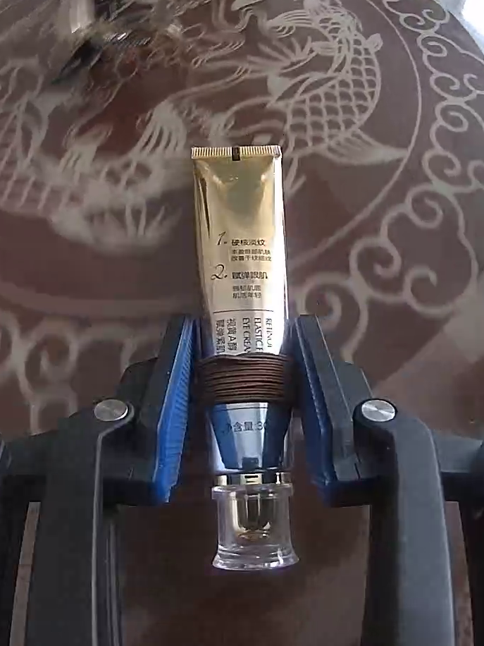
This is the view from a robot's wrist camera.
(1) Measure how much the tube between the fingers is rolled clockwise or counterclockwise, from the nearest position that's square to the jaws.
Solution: 2 degrees CCW
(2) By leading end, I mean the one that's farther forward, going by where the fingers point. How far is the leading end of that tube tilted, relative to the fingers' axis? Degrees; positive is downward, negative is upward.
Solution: -52
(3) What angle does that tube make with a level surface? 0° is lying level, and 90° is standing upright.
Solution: 6 degrees
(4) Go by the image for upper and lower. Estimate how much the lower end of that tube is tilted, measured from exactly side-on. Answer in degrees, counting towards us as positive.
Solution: 5
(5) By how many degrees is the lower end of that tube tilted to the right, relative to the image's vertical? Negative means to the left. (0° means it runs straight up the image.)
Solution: 2
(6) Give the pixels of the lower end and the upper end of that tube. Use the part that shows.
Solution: column 251, row 570 and column 239, row 145
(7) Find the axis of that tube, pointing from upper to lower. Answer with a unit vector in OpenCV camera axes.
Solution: [0.03, 0.99, -0.16]
